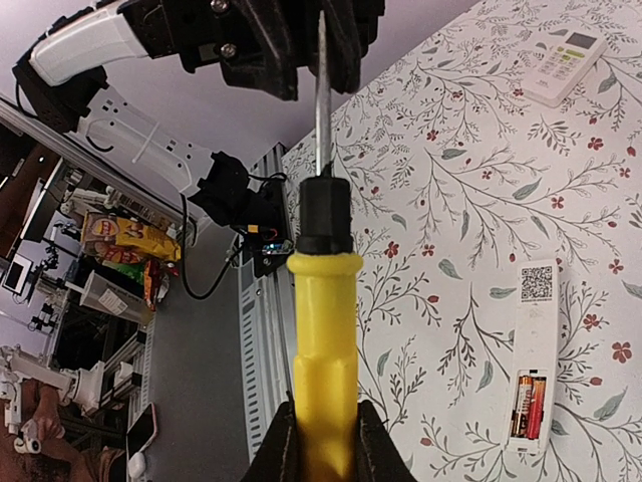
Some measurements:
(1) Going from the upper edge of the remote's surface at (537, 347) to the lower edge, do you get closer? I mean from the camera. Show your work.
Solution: Normal (right, down, forward): x=-0.65, y=-0.43, z=-0.63
Result: Yes.
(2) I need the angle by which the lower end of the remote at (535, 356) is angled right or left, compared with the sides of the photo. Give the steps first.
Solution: Ends: lower (520, 453); upper (538, 259)
Result: Left by 5 deg.
